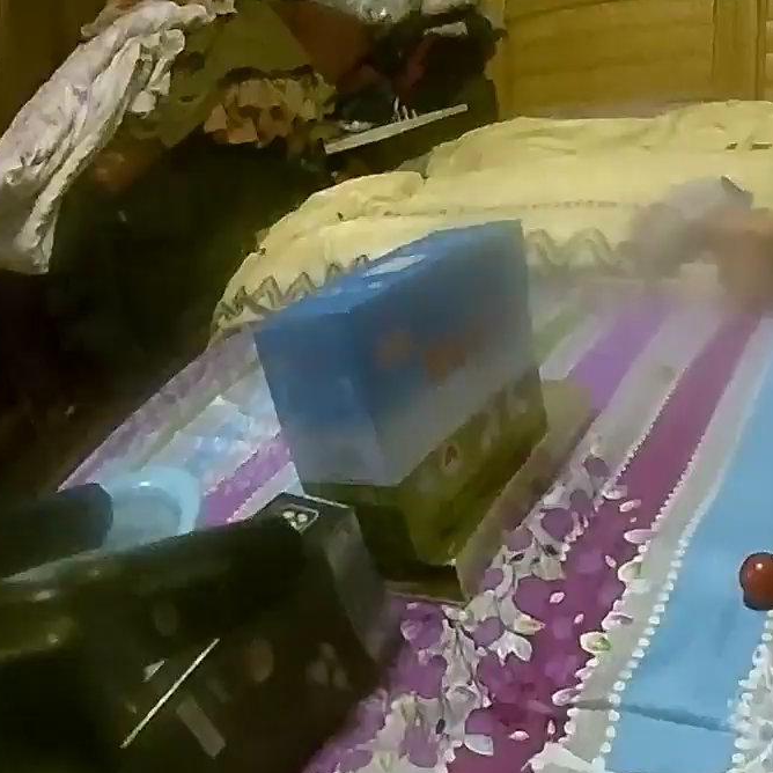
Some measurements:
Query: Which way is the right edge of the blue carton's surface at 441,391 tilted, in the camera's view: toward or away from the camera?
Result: away from the camera
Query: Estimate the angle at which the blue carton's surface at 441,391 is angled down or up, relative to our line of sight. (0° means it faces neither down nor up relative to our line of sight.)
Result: 4 degrees down
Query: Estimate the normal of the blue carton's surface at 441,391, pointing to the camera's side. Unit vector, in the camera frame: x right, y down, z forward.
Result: x=0.73, y=0.02, z=-0.68
